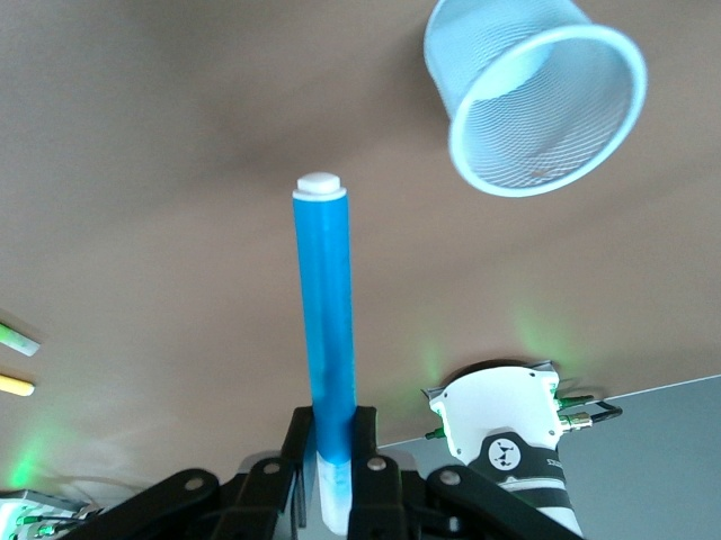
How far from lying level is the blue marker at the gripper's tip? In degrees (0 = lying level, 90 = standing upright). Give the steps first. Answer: Ends: upper <321, 172>; lower <338, 535>
Axis, lower to upper (right, down, forward): (-0.01, -0.93, -0.37)
Up: (0.06, 0.76, -0.65)
Result: 28°
